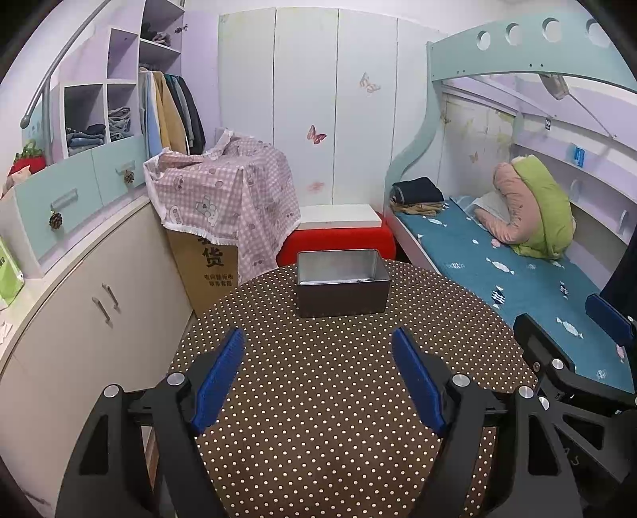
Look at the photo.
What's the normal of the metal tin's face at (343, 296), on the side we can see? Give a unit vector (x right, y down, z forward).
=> (0.06, 0.52, -0.85)
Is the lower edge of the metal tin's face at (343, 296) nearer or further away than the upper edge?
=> Further away
